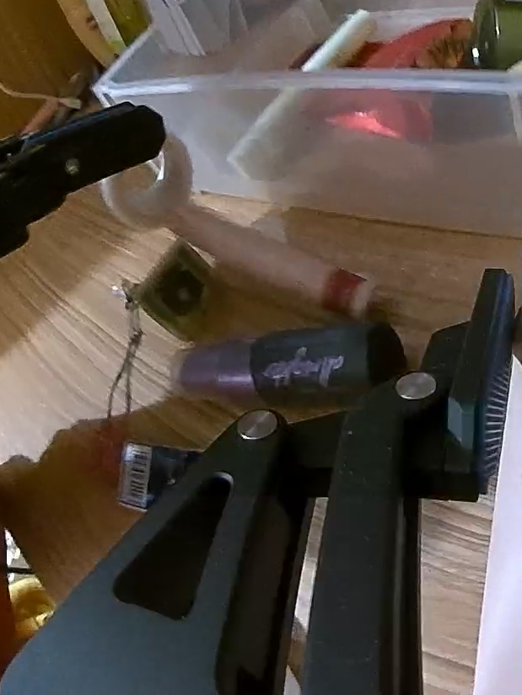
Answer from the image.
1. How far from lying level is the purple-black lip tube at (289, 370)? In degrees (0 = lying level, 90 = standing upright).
7 deg.
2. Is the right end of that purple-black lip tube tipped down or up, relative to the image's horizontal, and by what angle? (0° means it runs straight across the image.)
Up by 6 deg.
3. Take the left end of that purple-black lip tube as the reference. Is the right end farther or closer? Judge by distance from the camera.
Closer.
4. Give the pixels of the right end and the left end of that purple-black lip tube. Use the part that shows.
(405, 353) and (175, 379)
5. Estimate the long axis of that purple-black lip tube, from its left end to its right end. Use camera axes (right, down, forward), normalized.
x=0.74, y=-0.13, z=-0.66
